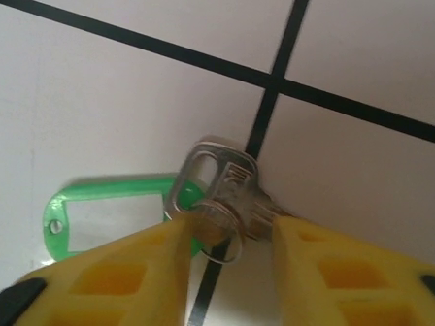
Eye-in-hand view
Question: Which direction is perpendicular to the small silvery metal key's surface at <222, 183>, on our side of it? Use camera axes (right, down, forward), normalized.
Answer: x=-0.23, y=0.05, z=-0.97

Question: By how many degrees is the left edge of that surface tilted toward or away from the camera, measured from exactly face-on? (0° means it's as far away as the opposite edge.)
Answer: 12 deg away from the camera

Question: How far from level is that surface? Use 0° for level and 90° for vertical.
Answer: 6 deg

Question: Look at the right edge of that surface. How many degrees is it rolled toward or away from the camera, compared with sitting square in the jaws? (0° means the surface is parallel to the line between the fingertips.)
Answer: 11 deg toward the camera

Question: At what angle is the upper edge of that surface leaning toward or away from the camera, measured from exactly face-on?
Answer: 6 deg toward the camera

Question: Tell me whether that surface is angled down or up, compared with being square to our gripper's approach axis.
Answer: up

